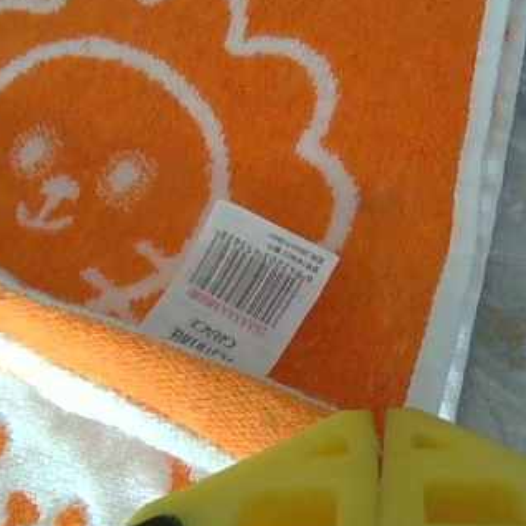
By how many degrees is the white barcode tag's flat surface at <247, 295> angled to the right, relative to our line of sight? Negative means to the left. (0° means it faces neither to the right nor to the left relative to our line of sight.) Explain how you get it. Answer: Normal (right, down, forward): [-0.32, -0.13, -0.94]
Result: -20
